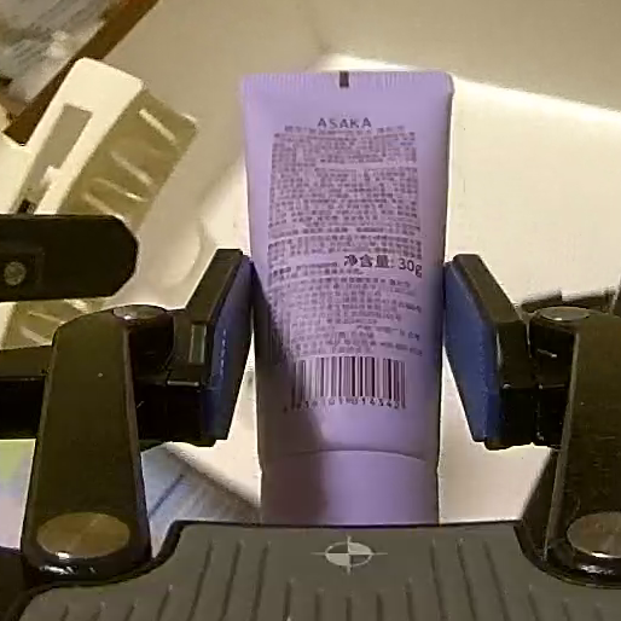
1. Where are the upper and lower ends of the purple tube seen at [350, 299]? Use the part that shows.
[358, 70] and [342, 525]
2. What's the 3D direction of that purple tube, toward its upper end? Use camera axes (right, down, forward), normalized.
x=0.05, y=-0.98, z=0.20
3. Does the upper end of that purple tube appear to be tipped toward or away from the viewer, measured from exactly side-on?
Away from the viewer.
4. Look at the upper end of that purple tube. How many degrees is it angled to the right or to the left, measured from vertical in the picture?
2° to the right.
